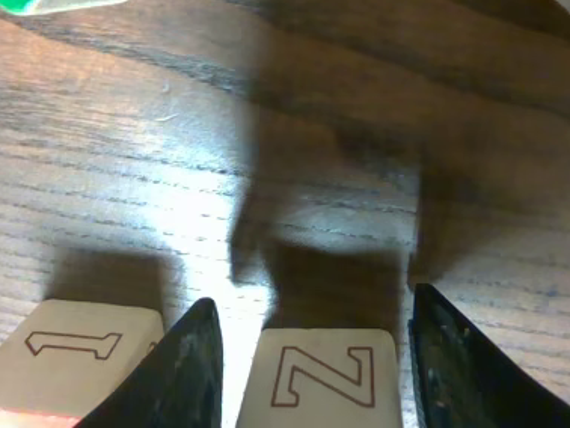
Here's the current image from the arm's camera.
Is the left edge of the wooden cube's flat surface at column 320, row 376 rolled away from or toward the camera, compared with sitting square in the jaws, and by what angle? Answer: 3 degrees away
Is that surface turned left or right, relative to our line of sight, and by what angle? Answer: 2 degrees left
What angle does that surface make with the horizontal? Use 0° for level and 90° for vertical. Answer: 89 degrees
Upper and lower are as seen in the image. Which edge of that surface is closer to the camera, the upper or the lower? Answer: lower
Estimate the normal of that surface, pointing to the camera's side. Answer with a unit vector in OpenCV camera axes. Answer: (-0.06, -0.90, -0.43)
